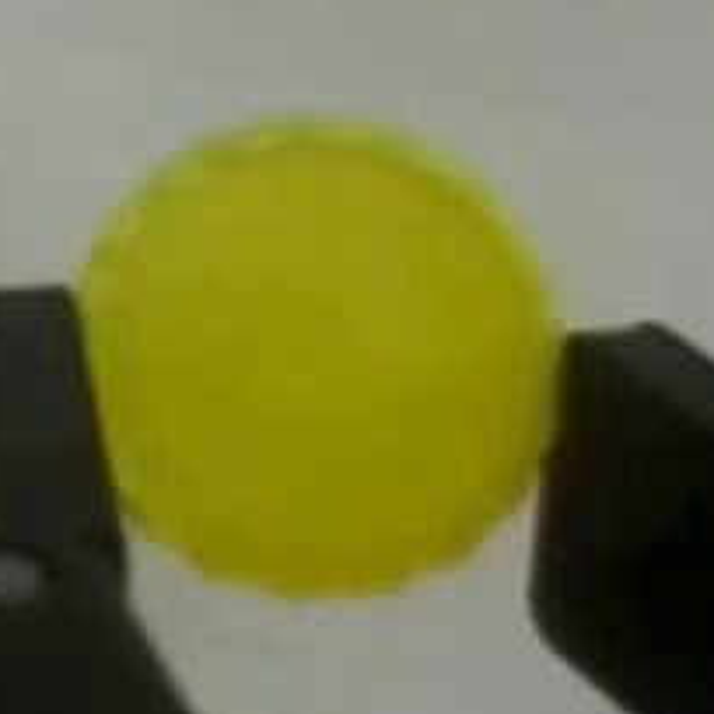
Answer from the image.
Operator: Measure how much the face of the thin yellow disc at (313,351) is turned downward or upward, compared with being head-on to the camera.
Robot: 9° downward
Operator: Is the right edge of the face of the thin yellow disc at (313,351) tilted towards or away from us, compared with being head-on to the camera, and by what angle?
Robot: 3° away from us
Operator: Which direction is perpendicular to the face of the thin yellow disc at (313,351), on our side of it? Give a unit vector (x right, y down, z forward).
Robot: [0.07, 0.15, -0.99]
